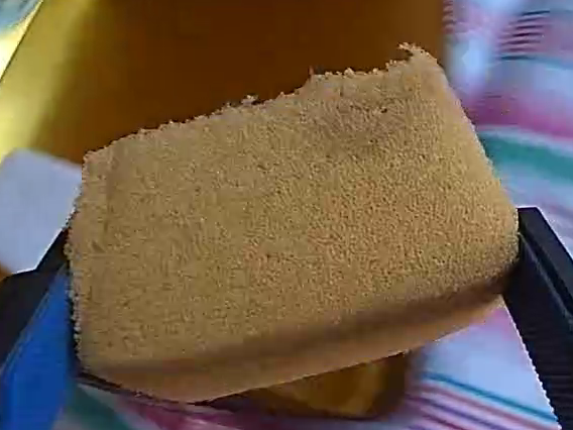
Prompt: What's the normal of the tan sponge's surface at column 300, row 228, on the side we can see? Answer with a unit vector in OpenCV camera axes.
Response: x=-0.13, y=-0.40, z=-0.91

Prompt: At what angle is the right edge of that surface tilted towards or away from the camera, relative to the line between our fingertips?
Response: towards by 6°

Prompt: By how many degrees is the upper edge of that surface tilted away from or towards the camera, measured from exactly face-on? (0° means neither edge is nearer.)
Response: away by 23°

